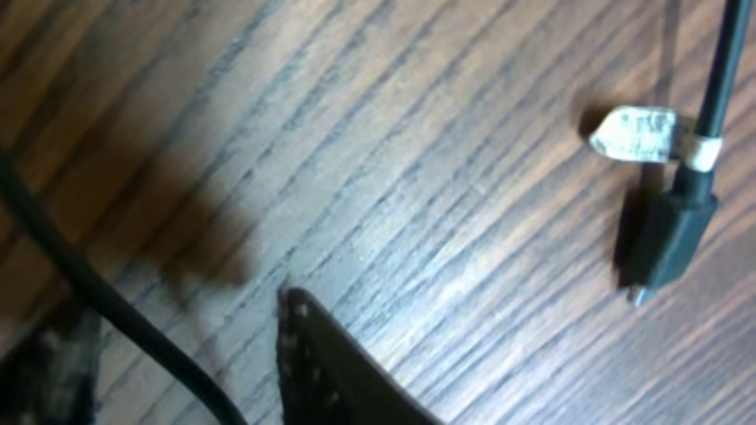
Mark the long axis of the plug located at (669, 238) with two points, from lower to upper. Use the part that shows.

(631, 302) and (708, 171)

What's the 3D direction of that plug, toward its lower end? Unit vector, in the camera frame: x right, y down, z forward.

[-0.29, 0.84, 0.47]

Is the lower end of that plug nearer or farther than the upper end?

Farther

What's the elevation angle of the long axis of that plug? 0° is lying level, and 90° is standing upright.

10°

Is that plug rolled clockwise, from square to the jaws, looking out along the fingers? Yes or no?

Yes

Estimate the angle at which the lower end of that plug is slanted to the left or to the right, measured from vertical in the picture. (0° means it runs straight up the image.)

30° left

